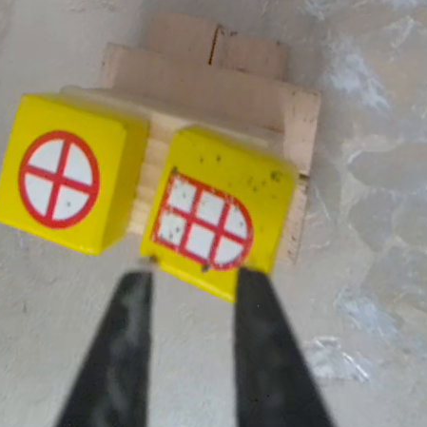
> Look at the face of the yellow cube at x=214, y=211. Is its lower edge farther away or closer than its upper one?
Farther away
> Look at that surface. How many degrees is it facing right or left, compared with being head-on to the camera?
11° left
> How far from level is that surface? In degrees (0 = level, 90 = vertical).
1°
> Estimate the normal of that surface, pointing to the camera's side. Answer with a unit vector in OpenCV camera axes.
x=-0.19, y=0.16, z=-0.97
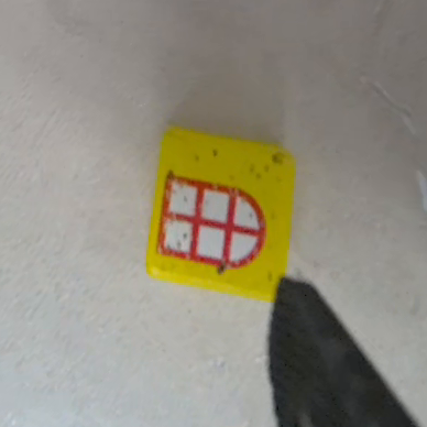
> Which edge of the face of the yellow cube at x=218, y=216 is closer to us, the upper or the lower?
Upper
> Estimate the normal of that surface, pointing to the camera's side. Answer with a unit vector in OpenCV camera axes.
x=0.05, y=0.17, z=-0.98
